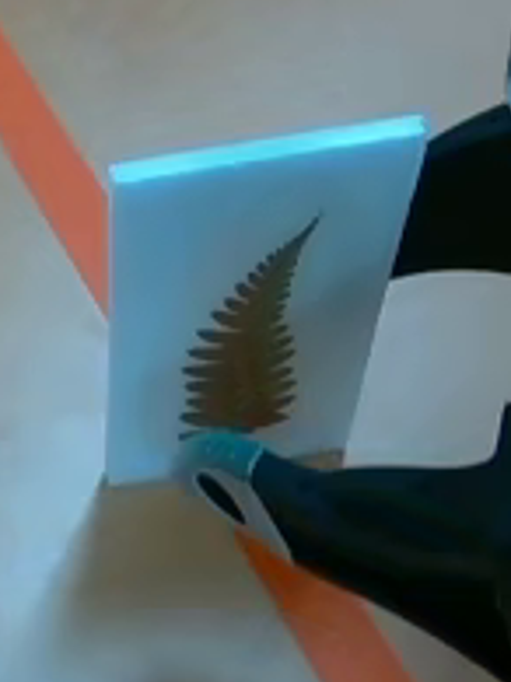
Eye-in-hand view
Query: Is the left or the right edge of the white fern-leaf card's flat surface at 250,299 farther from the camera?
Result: right
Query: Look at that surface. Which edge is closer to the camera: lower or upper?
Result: upper
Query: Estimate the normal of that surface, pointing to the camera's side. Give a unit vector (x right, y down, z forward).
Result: [0.25, 0.78, -0.57]
